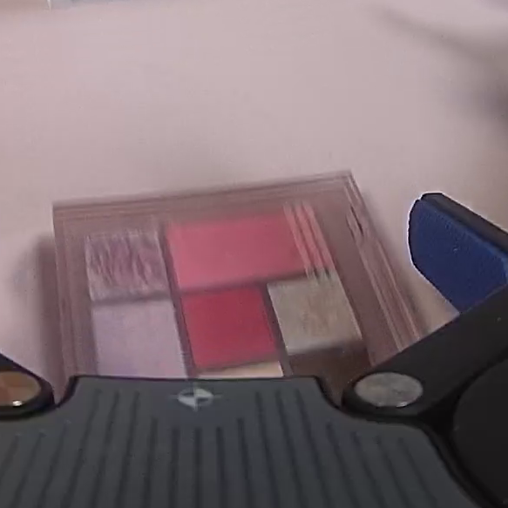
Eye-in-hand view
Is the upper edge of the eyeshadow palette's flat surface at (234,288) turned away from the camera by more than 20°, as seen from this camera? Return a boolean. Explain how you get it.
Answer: Normal (right, down, forward): x=0.15, y=-0.53, z=-0.83
Result: true
